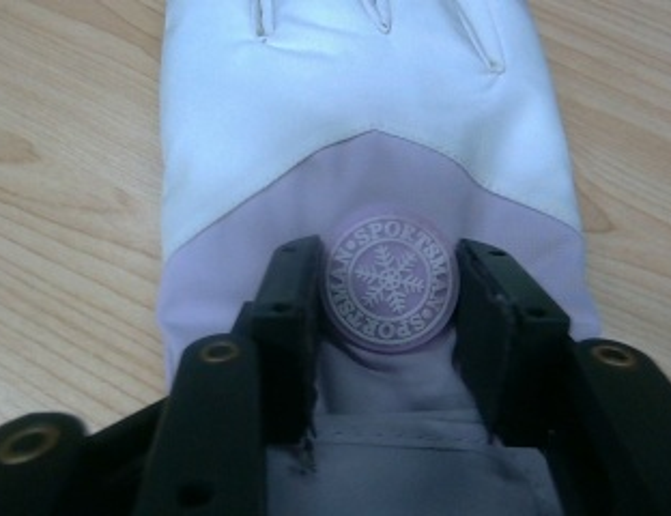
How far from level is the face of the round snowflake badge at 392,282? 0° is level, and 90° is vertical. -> 15 deg
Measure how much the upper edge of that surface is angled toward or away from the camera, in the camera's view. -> away from the camera by 6 deg
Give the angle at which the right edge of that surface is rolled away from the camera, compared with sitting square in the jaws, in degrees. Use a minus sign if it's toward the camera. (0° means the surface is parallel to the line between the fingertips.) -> 2
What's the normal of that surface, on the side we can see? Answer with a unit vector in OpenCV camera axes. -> (0.04, -0.15, -0.99)
